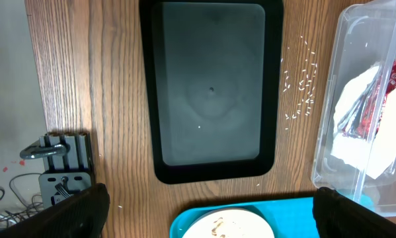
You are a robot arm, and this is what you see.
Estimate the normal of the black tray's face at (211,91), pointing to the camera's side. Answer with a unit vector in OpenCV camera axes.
x=0.10, y=0.25, z=-0.96
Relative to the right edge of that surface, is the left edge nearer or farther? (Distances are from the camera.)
Nearer
